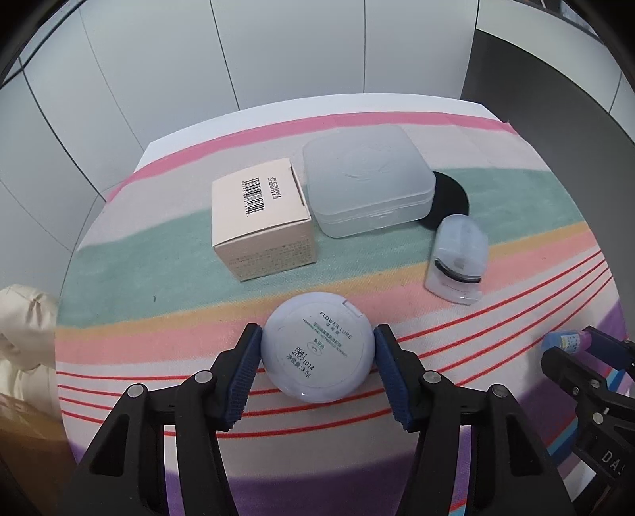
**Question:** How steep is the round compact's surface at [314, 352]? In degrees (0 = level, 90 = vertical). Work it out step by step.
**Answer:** Normal (right, down, forward): [-0.07, -0.36, -0.93]
Up: [-0.07, -0.50, -0.87]
Result: 9 degrees

